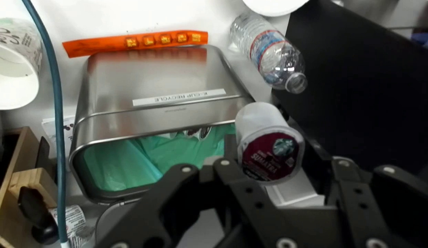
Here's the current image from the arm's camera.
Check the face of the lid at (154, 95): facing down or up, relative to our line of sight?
Up.
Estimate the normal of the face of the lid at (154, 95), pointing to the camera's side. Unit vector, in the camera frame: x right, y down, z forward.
x=0.05, y=-0.74, z=-0.67
